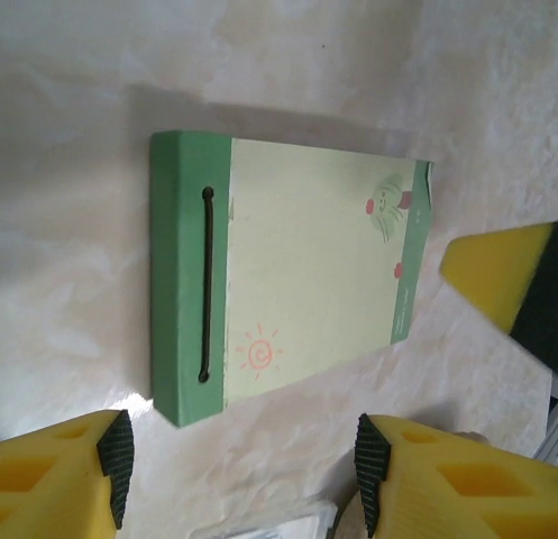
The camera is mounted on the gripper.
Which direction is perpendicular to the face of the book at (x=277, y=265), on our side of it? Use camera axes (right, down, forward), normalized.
x=0.70, y=0.18, z=-0.69
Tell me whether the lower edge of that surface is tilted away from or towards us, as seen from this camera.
Away.
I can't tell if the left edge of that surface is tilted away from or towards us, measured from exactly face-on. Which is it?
Towards.
